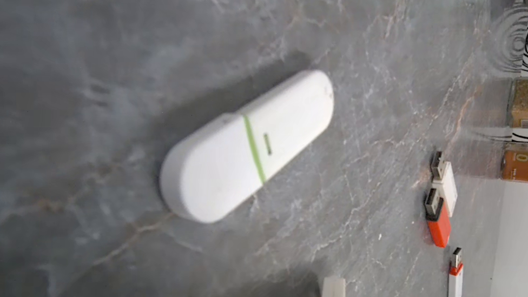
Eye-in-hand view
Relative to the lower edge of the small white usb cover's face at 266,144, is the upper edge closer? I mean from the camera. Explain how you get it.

Normal (right, down, forward): [0.76, 0.10, -0.64]
Result: Yes

